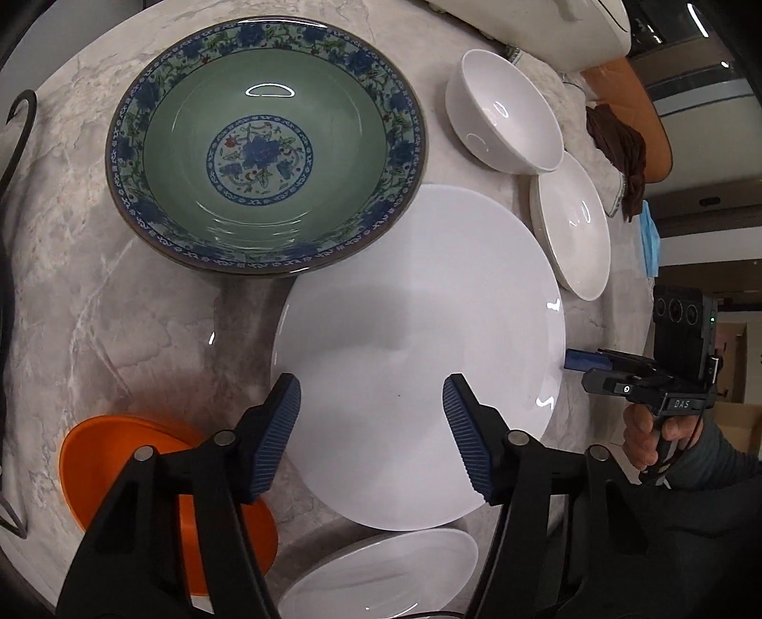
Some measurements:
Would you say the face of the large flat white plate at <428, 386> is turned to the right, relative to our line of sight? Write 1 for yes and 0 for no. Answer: 1
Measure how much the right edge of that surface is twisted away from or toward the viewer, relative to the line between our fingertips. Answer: 21 deg away from the viewer
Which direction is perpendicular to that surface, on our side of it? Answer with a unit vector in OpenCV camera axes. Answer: (0.40, -0.02, -0.92)
